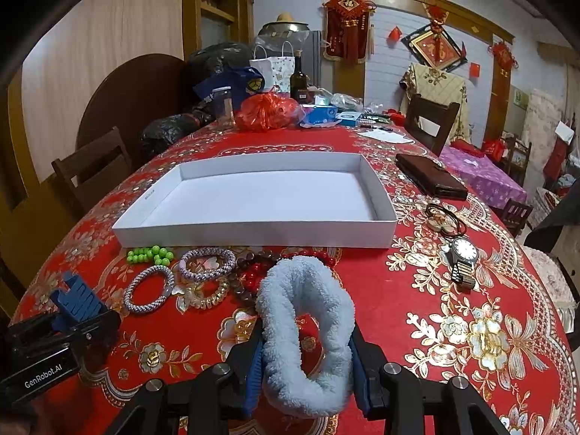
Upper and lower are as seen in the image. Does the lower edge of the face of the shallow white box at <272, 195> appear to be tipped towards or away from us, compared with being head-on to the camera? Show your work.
Normal (right, down, forward): [-0.06, -0.83, -0.56]
Result: Towards.

